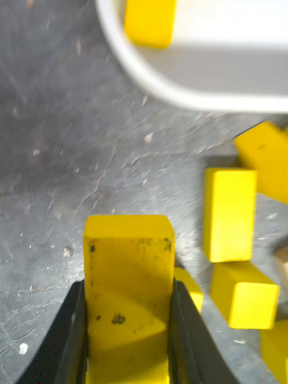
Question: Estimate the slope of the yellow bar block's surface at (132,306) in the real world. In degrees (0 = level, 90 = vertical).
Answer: 4 degrees

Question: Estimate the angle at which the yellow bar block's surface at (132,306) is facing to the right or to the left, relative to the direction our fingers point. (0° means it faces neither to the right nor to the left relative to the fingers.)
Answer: Right by 4 degrees

